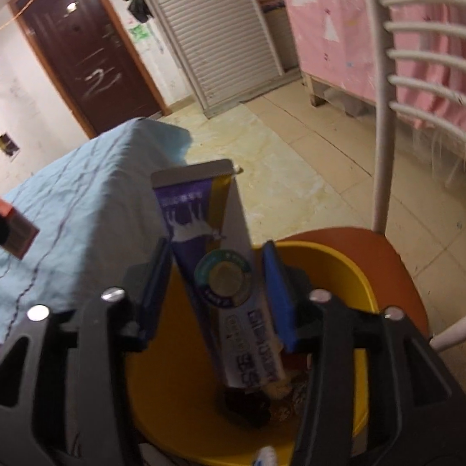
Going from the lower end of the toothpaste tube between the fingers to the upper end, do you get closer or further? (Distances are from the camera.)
closer
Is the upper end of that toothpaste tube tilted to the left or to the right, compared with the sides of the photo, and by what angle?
left by 17 degrees
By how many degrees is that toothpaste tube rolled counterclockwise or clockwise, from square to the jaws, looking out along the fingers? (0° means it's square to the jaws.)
CCW by 17 degrees
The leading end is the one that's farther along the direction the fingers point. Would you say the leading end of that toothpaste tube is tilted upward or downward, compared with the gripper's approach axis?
up
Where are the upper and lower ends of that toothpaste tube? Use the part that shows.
(188, 163) and (255, 387)
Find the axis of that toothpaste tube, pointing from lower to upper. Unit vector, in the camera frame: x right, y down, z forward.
x=-0.28, y=-0.96, z=-0.08
